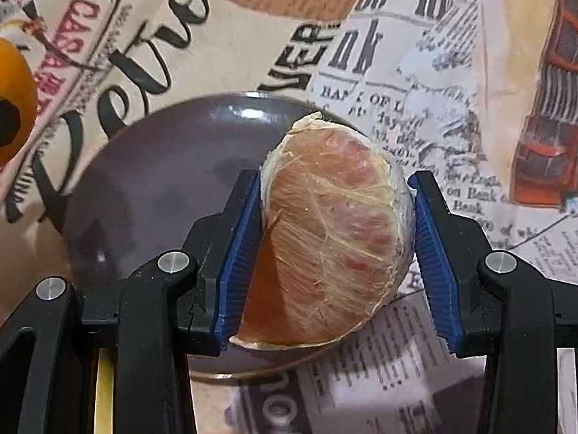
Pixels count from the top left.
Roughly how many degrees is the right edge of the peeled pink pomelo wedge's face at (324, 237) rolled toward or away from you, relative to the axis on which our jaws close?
toward me by 10°
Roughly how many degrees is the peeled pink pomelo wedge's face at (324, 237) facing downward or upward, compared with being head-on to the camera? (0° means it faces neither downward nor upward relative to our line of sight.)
downward by 12°
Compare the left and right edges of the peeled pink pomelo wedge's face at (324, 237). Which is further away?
the left edge
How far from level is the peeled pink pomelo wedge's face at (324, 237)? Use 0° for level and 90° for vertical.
39°
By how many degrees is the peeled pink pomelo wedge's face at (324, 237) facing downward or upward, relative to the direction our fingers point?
upward by 24°
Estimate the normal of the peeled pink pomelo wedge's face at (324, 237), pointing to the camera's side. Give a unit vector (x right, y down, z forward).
(-0.26, 0.16, -0.95)
